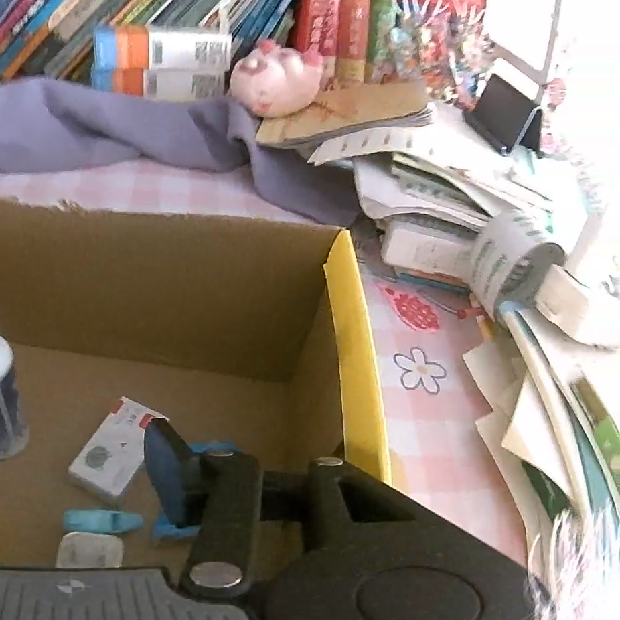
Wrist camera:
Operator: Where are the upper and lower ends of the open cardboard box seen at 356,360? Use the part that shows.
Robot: 333,233 and 367,488
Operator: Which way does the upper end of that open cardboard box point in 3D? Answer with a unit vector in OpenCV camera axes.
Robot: [-0.08, -0.71, 0.70]
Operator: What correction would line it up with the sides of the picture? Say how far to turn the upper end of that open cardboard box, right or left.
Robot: turn it 8 degrees right
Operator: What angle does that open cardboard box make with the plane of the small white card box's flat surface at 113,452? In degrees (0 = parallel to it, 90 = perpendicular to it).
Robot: 1 degree
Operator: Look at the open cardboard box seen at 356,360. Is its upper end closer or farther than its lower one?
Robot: farther
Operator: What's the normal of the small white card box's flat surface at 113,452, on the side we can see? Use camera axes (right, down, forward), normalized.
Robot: [0.25, -0.68, -0.69]
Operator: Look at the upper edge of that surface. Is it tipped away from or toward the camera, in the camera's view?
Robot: away
